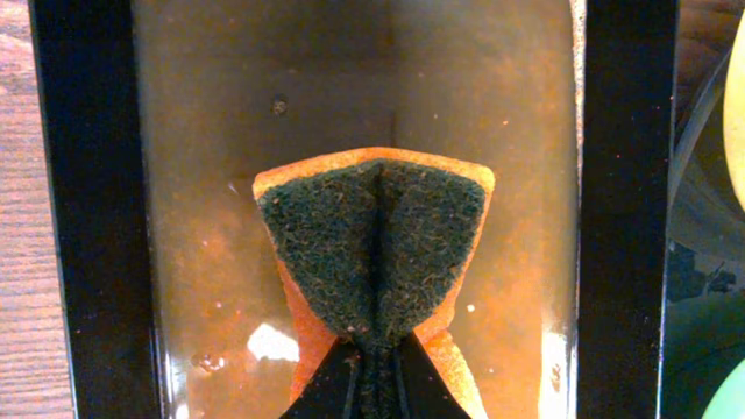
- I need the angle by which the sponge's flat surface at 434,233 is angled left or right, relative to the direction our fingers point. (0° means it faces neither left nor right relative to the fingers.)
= 0°
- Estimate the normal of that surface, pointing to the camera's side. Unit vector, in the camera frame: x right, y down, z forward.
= (-0.01, -0.04, -1.00)
